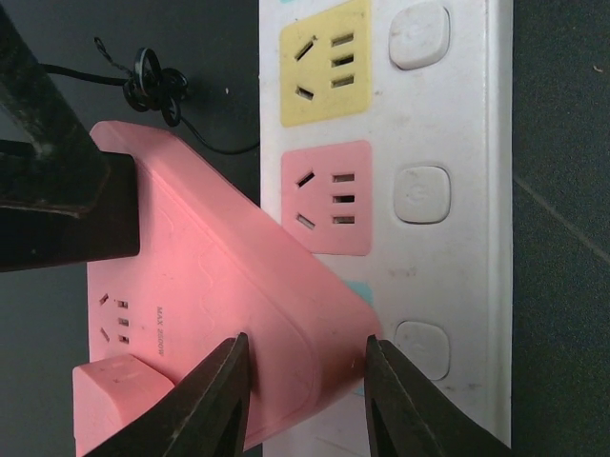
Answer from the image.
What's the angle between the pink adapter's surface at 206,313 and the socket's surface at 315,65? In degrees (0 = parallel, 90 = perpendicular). 1 degree
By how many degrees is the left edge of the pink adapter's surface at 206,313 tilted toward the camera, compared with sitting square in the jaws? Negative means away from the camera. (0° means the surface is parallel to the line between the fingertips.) -35
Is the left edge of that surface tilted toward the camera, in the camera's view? no
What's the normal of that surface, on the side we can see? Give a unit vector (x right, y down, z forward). [-0.59, 0.00, -0.81]
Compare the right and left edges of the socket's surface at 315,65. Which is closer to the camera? right
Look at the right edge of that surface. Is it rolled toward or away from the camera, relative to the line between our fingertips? toward
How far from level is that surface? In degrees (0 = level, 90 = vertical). 0 degrees
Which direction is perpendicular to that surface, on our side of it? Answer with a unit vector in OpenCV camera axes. [-0.58, 0.01, -0.82]
